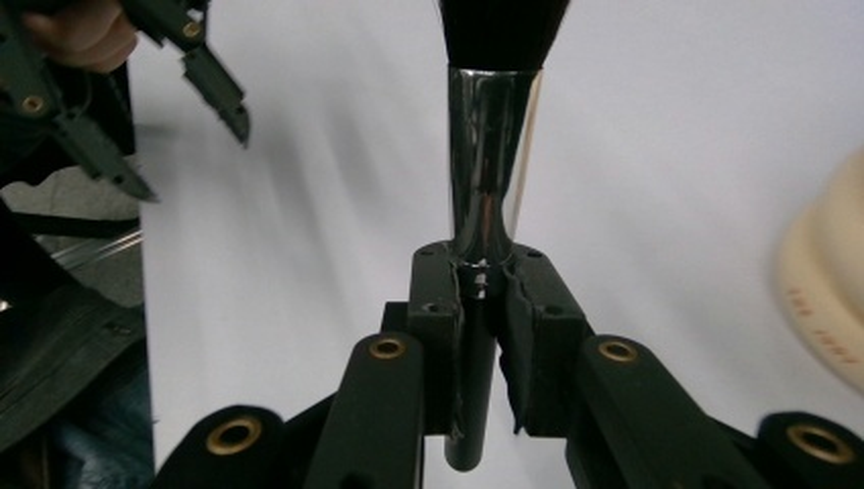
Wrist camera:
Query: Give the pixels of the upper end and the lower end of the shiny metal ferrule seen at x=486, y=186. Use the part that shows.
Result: x=495, y=69 and x=478, y=297
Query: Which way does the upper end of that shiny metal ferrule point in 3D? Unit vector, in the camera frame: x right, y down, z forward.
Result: [-0.01, -0.80, -0.60]
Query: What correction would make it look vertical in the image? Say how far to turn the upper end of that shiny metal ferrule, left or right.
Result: turn it 4° left
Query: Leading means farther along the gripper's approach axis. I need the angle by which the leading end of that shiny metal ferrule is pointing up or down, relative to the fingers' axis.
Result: 71° down
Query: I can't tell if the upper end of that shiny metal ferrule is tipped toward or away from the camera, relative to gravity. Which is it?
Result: away
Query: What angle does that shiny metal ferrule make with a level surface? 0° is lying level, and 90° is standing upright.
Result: 67°
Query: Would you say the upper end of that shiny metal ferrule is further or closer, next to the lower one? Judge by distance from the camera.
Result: closer
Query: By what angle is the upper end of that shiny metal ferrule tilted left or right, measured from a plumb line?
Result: 13° right
